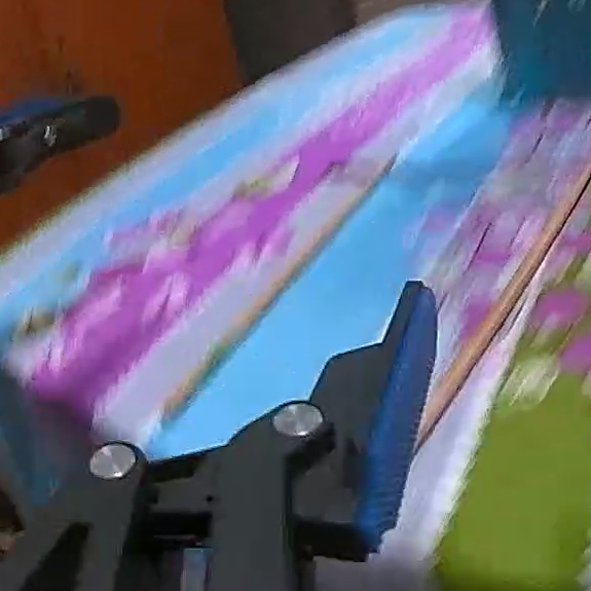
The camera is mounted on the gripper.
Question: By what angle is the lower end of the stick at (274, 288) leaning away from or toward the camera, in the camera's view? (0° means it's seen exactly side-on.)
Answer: toward the camera by 40 degrees

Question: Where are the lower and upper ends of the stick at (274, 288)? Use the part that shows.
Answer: (162, 418) and (392, 160)

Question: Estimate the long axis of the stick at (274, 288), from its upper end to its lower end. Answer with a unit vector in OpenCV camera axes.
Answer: (-0.52, 0.60, -0.61)

